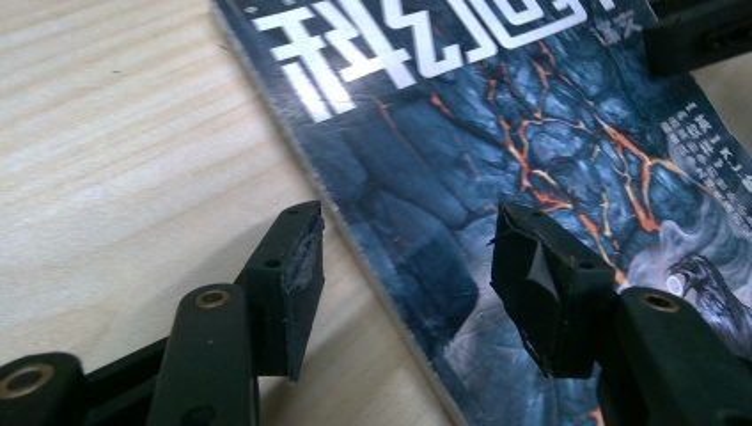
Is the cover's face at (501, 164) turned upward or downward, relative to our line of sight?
Up

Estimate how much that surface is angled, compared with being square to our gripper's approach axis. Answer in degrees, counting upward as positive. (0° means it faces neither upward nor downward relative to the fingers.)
35

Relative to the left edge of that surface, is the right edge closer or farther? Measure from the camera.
Farther

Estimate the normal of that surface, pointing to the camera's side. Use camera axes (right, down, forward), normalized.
x=0.28, y=-0.29, z=-0.92

